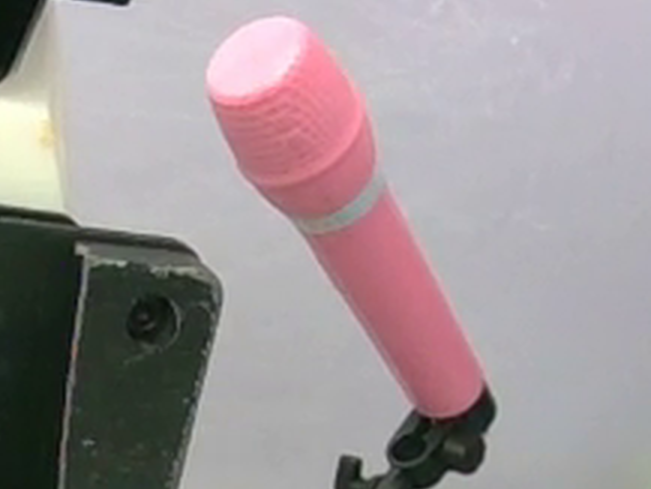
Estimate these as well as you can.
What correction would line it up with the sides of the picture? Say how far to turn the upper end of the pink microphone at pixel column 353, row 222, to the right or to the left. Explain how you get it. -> Ends: upper column 240, row 29; lower column 464, row 413
Result: Turn it 30° to the right
